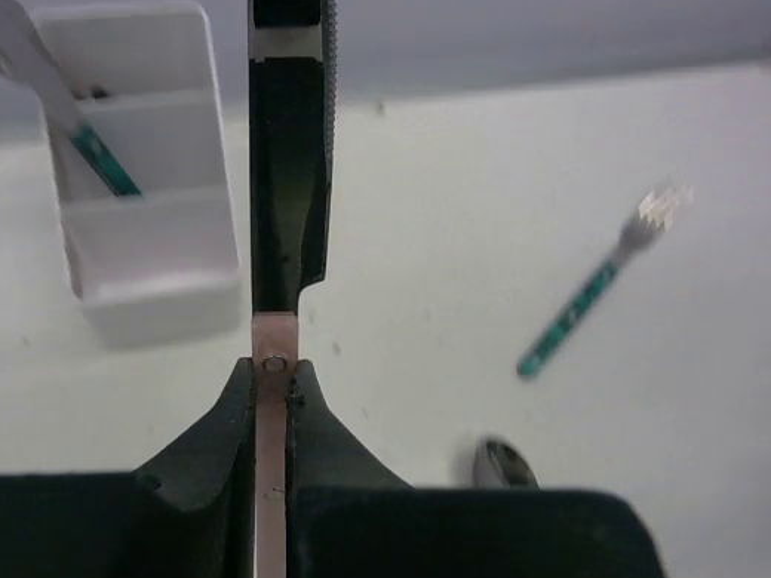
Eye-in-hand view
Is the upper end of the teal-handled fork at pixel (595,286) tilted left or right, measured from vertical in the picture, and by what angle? 40 degrees right
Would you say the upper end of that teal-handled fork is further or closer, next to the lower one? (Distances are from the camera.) further
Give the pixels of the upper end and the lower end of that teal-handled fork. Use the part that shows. (680,184) and (520,376)
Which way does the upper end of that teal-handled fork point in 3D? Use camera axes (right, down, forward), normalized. (0.63, -0.58, 0.51)
